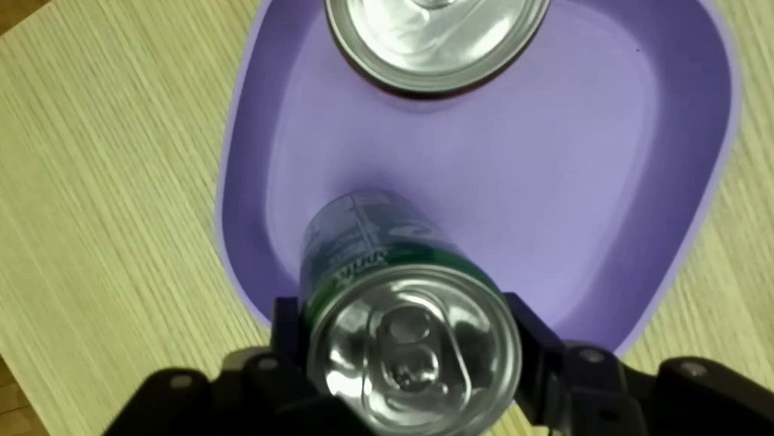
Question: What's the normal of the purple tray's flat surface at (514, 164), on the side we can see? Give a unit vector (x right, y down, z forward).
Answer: x=-0.03, y=0.14, z=-0.99

